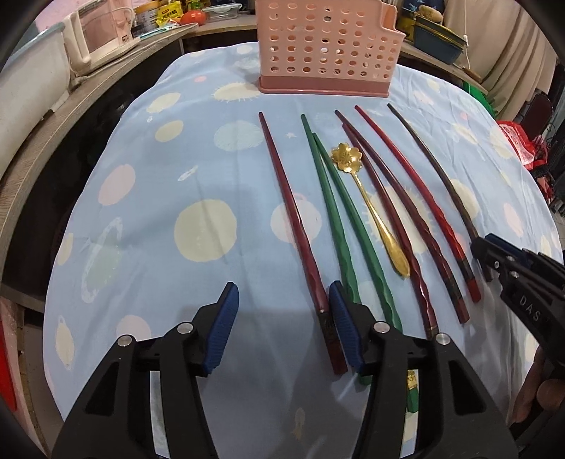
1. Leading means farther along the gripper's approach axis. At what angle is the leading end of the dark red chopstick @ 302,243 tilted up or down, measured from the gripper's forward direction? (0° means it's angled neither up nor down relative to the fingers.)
46° up
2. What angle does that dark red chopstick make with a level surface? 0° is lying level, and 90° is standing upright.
1°
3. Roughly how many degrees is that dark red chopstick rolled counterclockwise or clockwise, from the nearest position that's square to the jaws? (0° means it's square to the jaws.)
19° counterclockwise
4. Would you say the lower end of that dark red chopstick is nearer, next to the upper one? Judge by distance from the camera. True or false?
true
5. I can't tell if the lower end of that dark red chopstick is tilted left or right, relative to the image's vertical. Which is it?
right
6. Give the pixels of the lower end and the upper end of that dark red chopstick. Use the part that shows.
341,374 and 260,112
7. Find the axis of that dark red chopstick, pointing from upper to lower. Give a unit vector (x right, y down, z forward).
(0.24, 0.86, -0.46)
